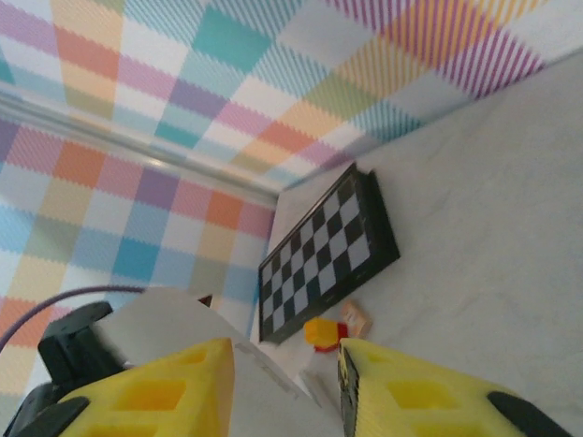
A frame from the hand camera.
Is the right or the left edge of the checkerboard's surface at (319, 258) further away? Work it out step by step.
Normal (right, down, forward): (-0.86, -0.28, -0.43)
Result: The left edge.
